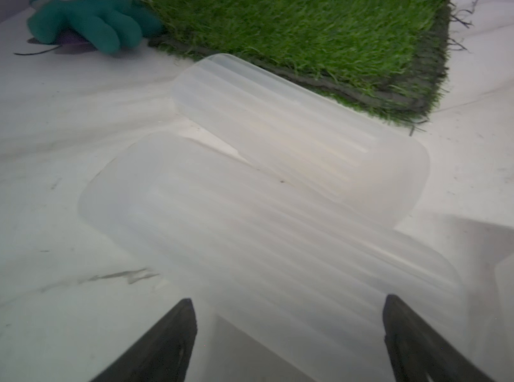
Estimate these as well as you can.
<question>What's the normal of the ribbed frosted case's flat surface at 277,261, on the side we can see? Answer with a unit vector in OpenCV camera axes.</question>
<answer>(-0.12, -0.52, -0.85)</answer>
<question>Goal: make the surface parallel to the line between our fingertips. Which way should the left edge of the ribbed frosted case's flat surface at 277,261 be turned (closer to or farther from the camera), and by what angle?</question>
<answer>0°.</answer>
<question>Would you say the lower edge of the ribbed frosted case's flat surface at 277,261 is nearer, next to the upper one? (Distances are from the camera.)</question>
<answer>Yes.</answer>
